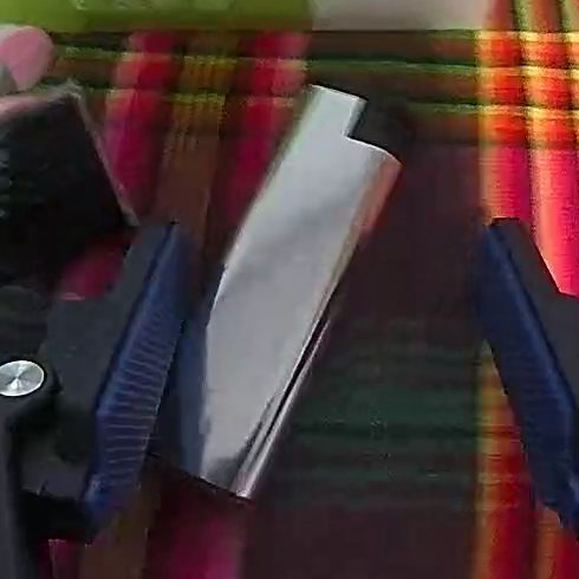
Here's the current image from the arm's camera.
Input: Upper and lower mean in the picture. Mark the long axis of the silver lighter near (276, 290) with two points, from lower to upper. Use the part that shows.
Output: (188, 478) and (361, 98)
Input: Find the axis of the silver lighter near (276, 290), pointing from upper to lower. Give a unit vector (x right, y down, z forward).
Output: (-0.39, 0.89, -0.23)
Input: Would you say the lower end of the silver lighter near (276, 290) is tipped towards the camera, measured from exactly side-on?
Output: yes
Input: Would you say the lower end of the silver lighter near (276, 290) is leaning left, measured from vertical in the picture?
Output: yes
